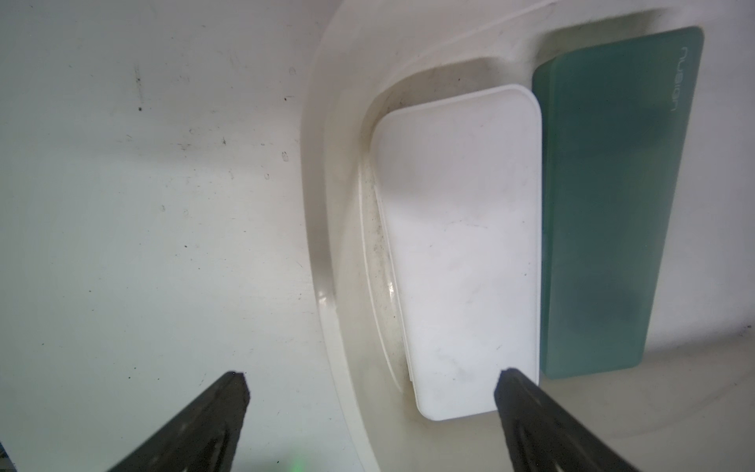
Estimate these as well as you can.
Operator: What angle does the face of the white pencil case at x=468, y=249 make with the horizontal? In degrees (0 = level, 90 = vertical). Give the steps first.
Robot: Normal (right, down, forward): (0.06, 0.31, -0.95)
Up: (0.03, 0.34, -0.94)
Result: 3°.
